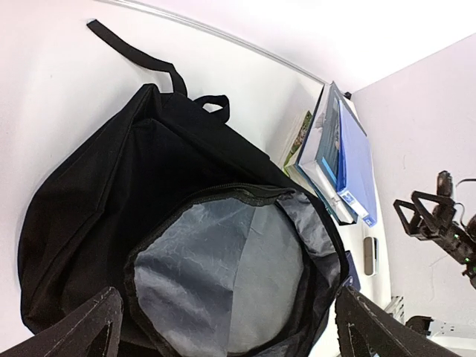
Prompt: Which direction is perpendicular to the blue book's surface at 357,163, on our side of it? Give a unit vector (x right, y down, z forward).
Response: [0.67, -0.28, -0.69]

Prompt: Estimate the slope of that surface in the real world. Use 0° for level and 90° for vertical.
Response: 5°.

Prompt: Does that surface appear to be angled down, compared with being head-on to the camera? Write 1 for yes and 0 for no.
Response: 0

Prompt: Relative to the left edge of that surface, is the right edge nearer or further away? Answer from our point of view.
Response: Further away.

